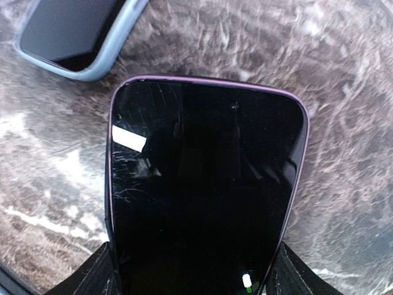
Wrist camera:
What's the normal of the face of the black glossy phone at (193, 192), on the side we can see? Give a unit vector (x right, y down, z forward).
(0.02, 0.11, -0.99)
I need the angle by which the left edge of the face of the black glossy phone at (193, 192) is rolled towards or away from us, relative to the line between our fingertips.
0°
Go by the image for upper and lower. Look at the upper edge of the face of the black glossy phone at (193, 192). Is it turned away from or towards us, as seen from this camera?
Towards
